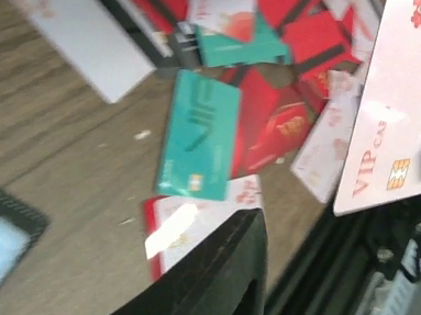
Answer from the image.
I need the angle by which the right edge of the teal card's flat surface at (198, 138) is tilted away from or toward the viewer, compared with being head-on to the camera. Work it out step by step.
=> Normal (right, down, forward): [0.59, -0.05, -0.81]
Result: 35 deg away
